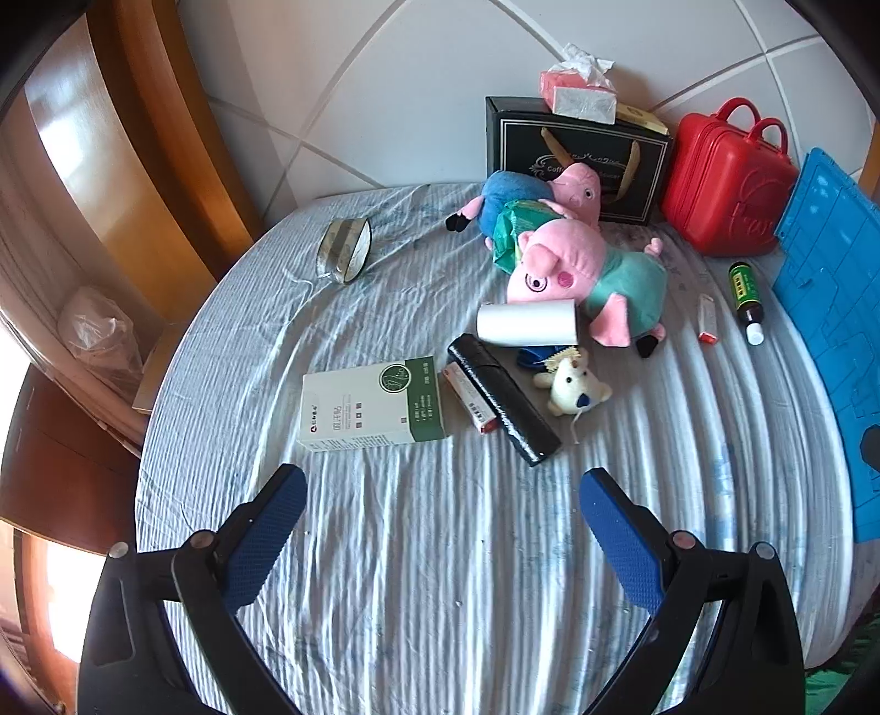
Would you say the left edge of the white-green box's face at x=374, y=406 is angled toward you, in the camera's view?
No
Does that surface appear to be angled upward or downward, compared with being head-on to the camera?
Up
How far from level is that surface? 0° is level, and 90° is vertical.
1 degree
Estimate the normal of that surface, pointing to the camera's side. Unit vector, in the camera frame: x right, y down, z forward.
x=-0.09, y=-0.52, z=-0.85
